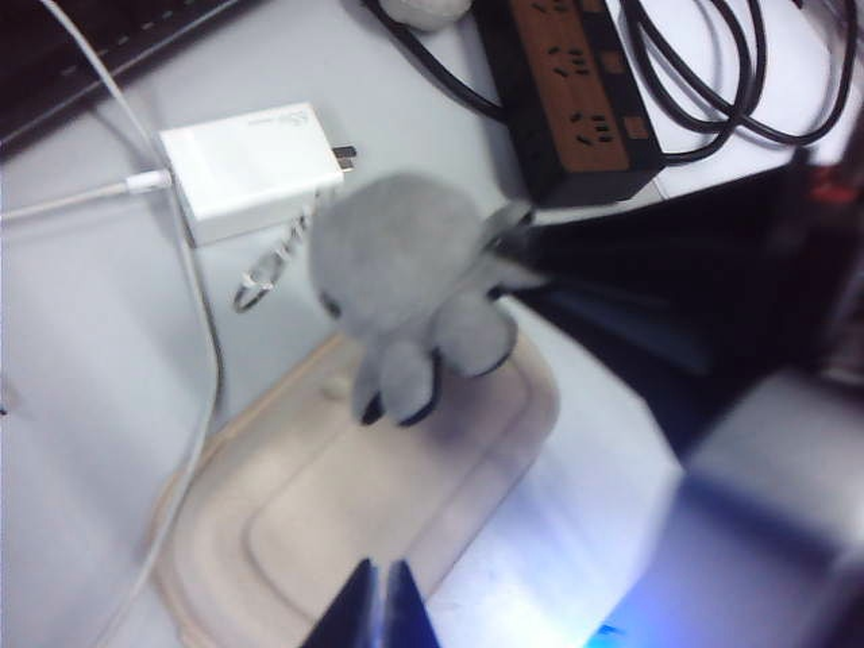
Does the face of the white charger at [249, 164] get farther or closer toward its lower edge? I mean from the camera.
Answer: Closer.
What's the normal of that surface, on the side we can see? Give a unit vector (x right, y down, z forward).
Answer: (0.33, -0.26, -0.91)
